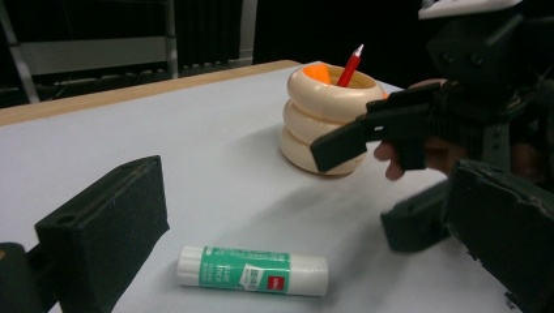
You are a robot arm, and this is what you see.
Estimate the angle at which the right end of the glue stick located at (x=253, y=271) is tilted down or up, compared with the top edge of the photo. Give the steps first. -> Ends: right (x=328, y=278); left (x=176, y=265)
Result: Down by 5 degrees
